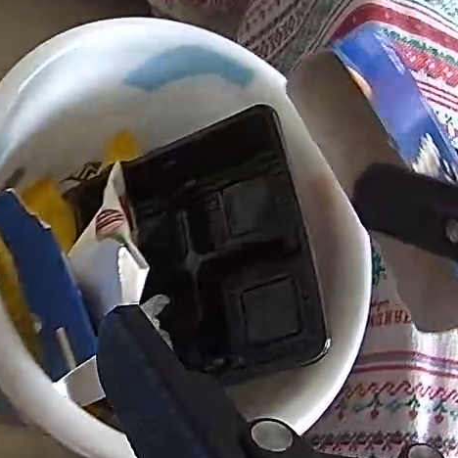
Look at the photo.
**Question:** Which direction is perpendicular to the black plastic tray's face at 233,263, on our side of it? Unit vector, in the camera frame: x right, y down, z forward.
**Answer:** (-0.28, -0.25, -0.93)

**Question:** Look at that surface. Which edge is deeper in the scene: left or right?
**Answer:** the left edge

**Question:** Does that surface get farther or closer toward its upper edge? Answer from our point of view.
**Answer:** farther

